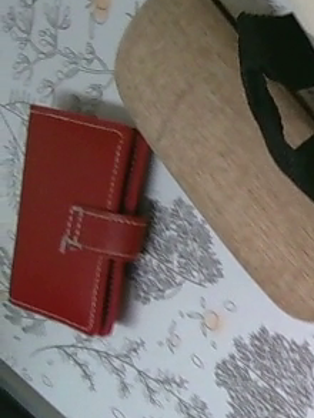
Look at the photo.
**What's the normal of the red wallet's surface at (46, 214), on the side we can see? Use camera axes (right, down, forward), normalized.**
(-0.74, -0.04, -0.67)

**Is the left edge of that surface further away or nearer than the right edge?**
Further away

